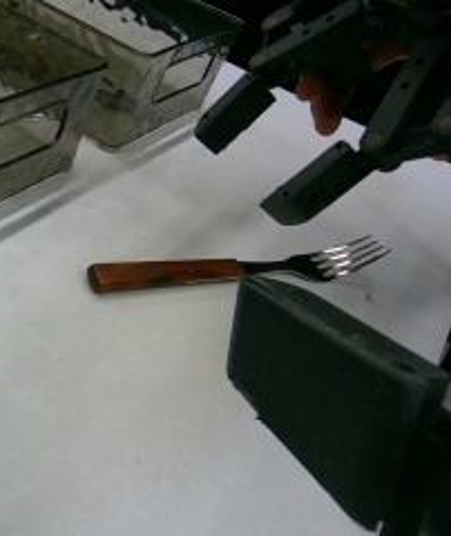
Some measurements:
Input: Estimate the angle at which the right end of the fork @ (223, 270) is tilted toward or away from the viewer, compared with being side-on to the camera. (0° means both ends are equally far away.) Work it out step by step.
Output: Ends: right (390, 260); left (88, 278)
Axis, left to right (right, down, forward): [0.73, -0.04, 0.68]
Result: 46 degrees away
